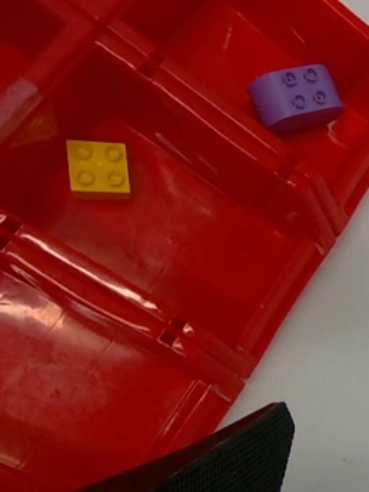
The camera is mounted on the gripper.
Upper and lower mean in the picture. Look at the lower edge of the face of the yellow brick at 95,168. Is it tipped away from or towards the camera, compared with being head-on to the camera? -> towards
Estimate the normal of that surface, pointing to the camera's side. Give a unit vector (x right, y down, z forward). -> x=0.09, y=-0.18, z=-0.98
